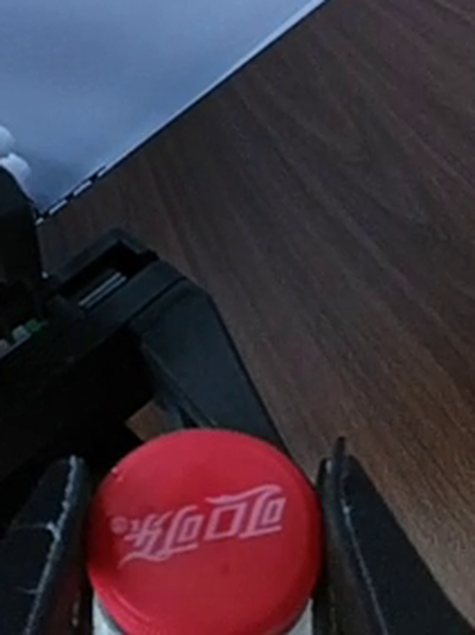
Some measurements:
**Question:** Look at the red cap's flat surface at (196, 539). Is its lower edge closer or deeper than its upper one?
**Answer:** Closer.

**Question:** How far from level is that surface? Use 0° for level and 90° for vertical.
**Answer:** 27°.

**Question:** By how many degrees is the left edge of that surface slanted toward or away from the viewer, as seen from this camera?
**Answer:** 4° away.

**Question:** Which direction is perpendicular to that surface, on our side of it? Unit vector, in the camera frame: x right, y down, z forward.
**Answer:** (-0.02, -0.47, -0.88)

